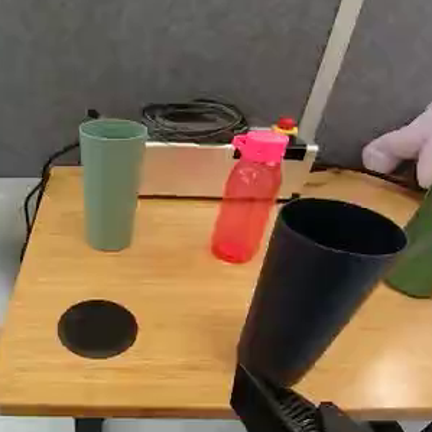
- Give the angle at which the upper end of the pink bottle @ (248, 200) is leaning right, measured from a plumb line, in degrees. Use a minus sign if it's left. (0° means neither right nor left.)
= -2
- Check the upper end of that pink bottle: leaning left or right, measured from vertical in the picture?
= Right.
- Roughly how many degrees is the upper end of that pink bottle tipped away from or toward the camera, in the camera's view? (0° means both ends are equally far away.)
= 19 deg toward the camera.
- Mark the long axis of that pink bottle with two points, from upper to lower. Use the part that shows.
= (267, 130) and (231, 262)
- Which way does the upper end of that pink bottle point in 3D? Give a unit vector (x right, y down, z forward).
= x=0.17, y=-0.91, z=-0.37
